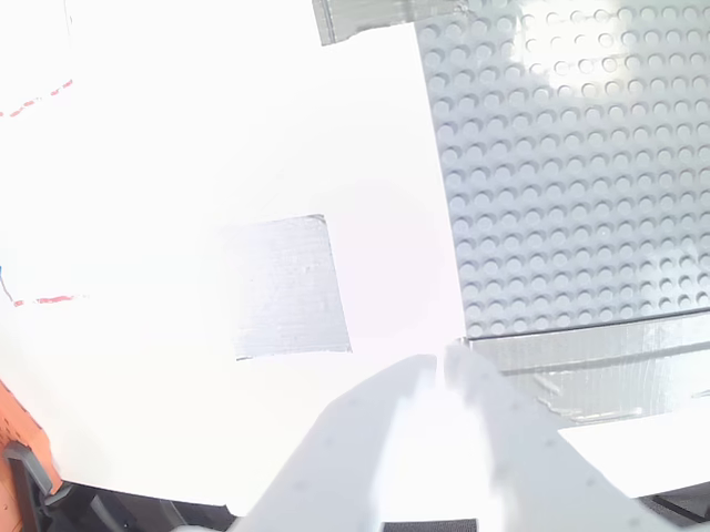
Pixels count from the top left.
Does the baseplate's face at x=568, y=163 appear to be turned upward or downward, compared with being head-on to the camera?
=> Down
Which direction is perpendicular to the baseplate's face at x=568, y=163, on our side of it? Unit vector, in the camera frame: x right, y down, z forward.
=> [-0.22, 0.41, -0.88]
